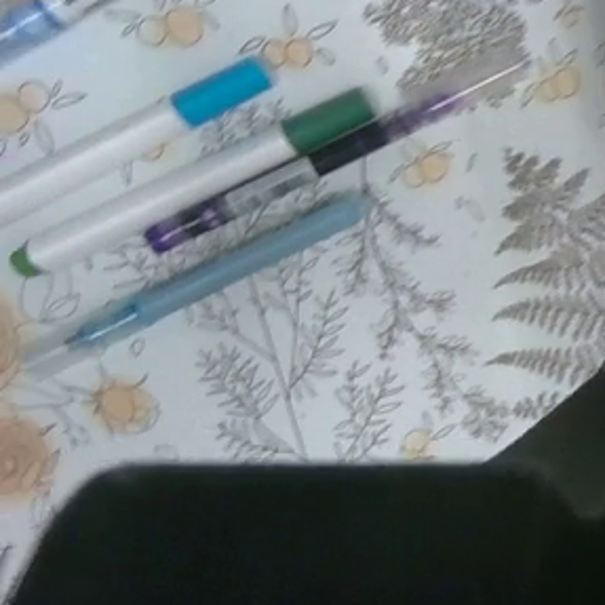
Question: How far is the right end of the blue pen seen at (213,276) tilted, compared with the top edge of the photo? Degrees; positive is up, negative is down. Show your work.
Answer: Ends: right (368,199); left (25,370)
Result: 26

